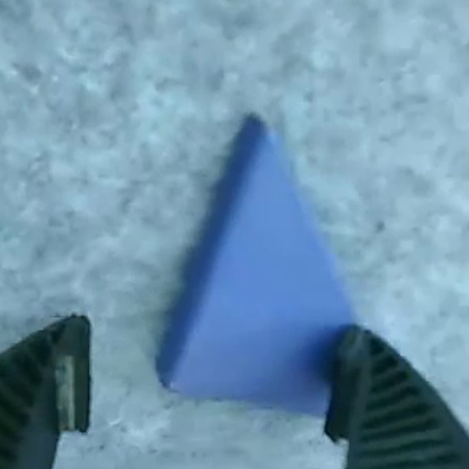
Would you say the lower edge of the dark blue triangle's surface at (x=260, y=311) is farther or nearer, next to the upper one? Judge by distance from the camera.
farther
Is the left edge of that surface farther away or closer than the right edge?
closer
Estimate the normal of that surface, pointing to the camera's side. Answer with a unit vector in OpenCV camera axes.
x=0.24, y=0.40, z=-0.88
